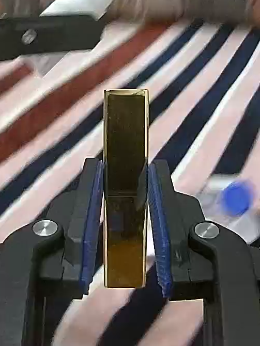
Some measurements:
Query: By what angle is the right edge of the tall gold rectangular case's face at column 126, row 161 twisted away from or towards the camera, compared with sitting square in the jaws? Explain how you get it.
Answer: Normal (right, down, forward): x=0.03, y=0.24, z=-0.97
Line between the fingertips: x=1.00, y=0.00, z=0.03
Result: 0 deg.
